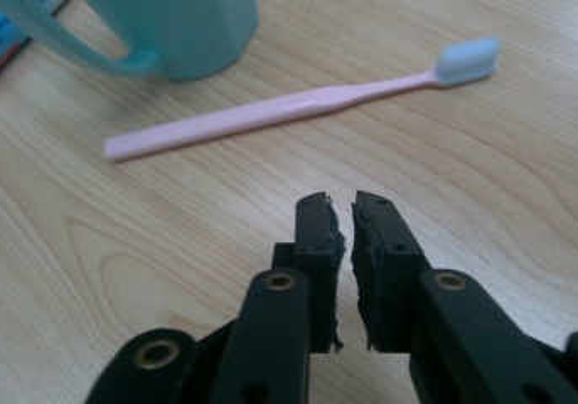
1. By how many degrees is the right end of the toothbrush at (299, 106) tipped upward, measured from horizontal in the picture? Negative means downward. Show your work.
Ends: right (501, 62); left (103, 149)
Result: 12
